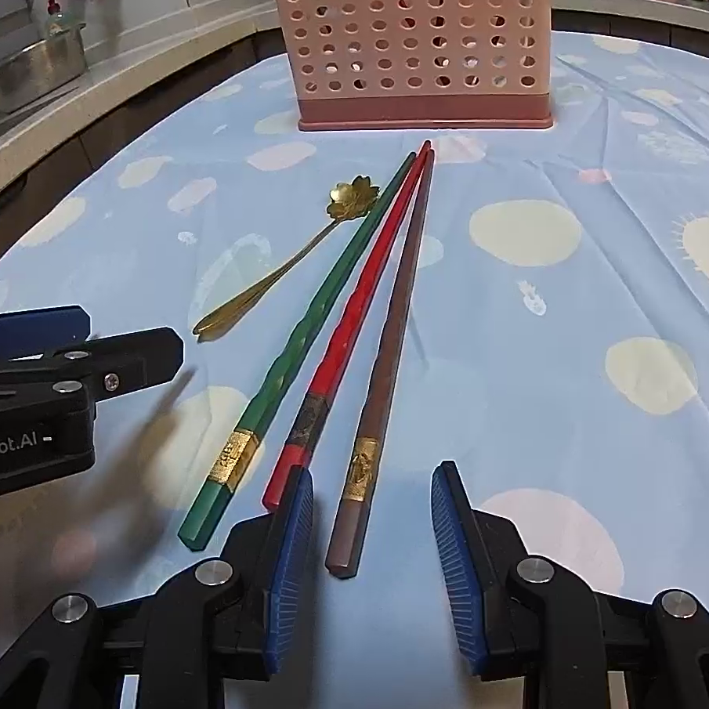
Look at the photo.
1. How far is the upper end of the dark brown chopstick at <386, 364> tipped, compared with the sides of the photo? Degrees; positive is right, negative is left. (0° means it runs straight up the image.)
12
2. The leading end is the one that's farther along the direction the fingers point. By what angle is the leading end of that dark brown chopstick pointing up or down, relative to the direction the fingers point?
Up by 33°
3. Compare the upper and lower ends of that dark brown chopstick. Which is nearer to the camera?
The lower end
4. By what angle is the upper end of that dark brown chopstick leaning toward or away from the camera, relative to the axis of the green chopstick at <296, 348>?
Away from the camera by 3°
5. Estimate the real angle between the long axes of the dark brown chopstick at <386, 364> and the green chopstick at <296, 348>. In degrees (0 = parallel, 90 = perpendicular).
8°
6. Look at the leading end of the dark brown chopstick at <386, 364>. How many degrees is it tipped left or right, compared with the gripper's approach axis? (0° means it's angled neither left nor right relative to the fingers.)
Right by 12°
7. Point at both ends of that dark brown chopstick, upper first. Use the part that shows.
<431, 150> and <339, 577>
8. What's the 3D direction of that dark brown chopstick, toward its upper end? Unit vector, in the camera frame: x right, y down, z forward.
[0.20, -0.72, 0.66]
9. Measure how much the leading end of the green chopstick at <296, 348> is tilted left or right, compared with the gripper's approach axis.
Right by 22°
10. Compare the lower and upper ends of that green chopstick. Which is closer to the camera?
The lower end
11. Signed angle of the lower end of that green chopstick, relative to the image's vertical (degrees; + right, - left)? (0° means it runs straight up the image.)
-30
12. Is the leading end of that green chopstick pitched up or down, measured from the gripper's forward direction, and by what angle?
Up by 34°
